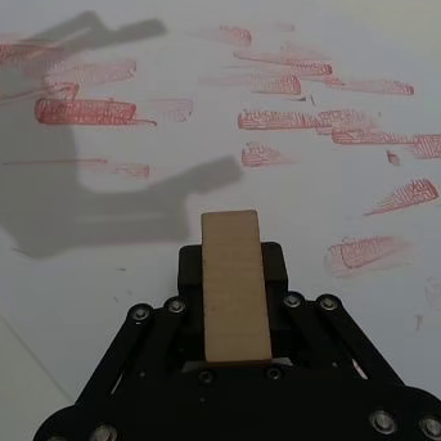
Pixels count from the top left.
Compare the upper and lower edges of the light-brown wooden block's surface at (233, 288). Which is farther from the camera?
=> Upper.
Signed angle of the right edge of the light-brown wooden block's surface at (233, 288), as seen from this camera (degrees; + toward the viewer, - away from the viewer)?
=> 2
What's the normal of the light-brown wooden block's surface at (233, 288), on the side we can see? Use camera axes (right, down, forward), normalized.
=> (-0.05, -0.70, -0.72)
